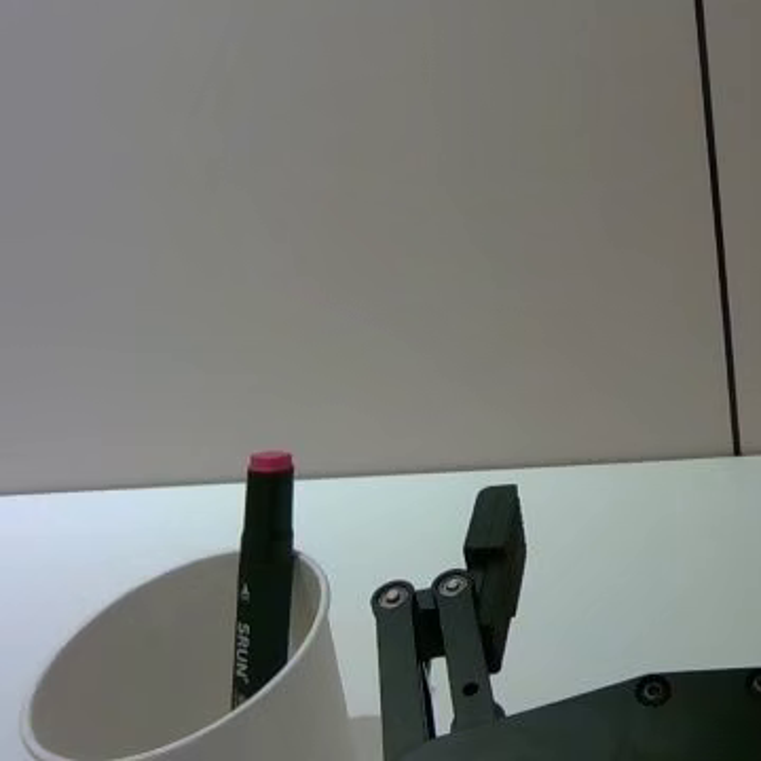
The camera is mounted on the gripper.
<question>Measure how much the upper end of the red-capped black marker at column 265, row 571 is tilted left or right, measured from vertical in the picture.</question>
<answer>Right by 3°.</answer>
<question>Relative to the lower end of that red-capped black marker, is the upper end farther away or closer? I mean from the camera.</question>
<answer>Closer.</answer>
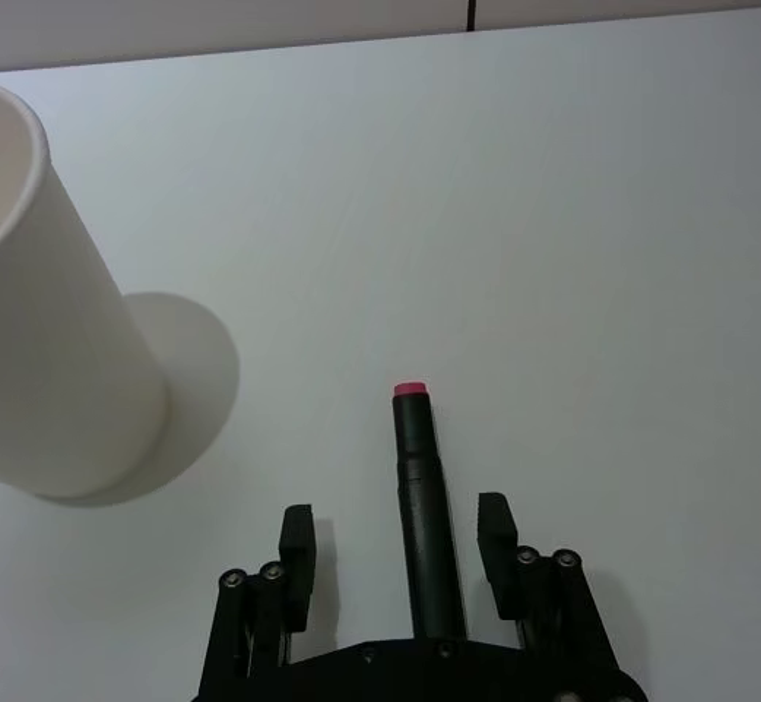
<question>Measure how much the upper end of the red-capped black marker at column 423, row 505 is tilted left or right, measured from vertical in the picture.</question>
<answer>Left by 7°.</answer>
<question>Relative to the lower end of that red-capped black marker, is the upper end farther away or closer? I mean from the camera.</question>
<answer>Farther away.</answer>
